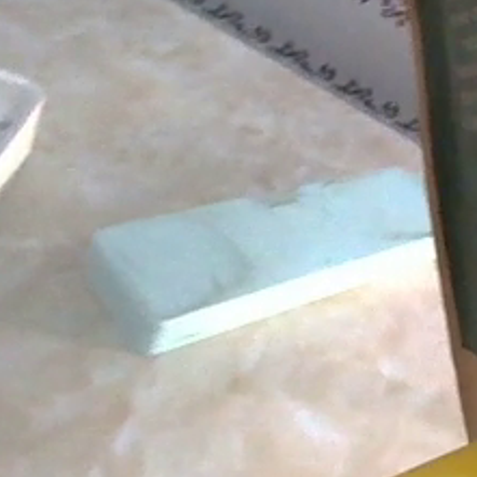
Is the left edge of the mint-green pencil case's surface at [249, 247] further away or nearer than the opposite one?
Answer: Nearer
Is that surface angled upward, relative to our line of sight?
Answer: Yes
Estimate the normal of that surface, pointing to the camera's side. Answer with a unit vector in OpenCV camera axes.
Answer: (0.24, -0.69, -0.68)
